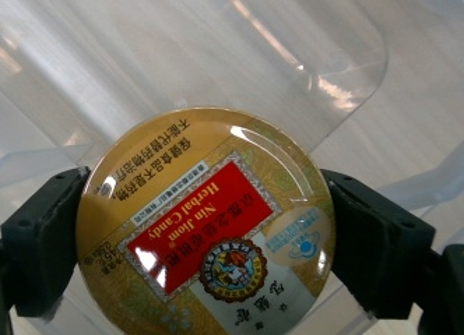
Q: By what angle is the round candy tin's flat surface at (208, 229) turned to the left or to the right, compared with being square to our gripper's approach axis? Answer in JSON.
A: {"direction": "none", "degrees": 0}
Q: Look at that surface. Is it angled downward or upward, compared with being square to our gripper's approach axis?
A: up
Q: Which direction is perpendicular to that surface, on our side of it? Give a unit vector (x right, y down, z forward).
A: x=0.19, y=0.06, z=-0.98
